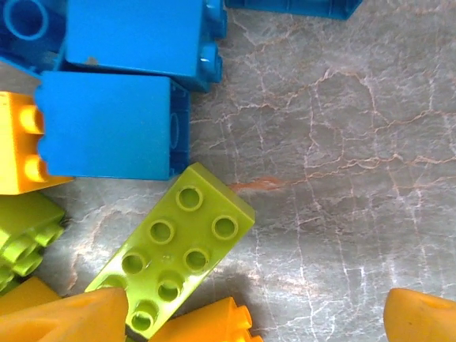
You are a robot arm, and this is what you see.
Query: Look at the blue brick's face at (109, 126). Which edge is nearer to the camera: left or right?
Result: The right edge.
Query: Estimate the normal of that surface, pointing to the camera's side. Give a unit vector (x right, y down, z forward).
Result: x=-0.10, y=0.12, z=-0.99
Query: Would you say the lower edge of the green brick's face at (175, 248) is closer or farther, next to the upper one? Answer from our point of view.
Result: Farther.
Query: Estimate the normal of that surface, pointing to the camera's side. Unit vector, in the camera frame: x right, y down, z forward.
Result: x=-0.10, y=0.11, z=-0.99
